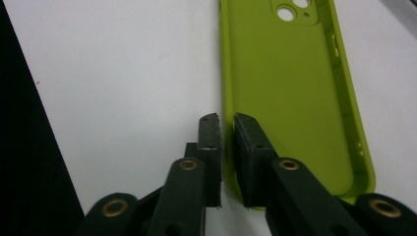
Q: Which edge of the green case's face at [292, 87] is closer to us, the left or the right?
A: the left edge
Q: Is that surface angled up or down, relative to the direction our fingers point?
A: up
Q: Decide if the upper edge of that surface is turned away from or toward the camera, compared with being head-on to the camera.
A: away from the camera
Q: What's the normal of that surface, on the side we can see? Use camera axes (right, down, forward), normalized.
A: [0.11, -0.25, -0.96]
